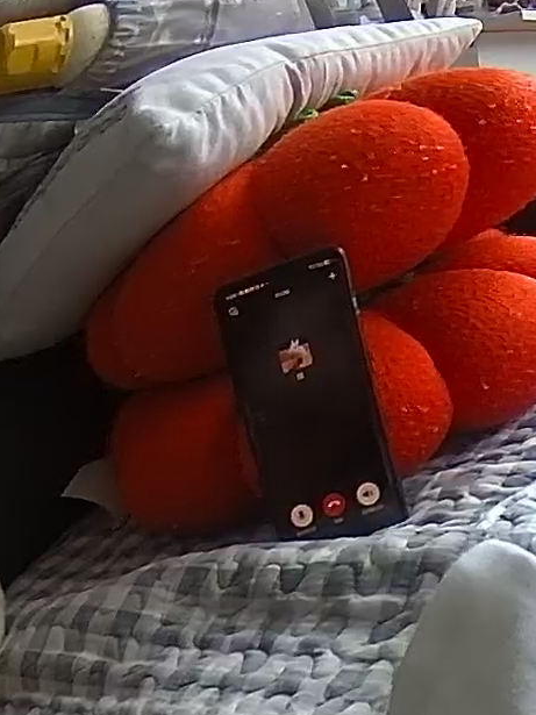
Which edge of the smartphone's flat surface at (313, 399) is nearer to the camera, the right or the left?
Right.
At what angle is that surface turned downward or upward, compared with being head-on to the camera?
Down by 6°.
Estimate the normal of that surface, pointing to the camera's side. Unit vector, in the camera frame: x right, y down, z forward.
[-0.24, 0.05, -0.97]
